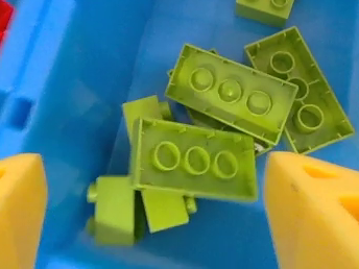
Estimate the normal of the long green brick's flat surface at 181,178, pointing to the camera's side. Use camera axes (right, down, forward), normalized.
[0.25, -0.14, -0.96]
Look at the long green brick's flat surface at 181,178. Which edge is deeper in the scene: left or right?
the right edge
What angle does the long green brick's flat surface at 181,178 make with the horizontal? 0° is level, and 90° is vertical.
19 degrees
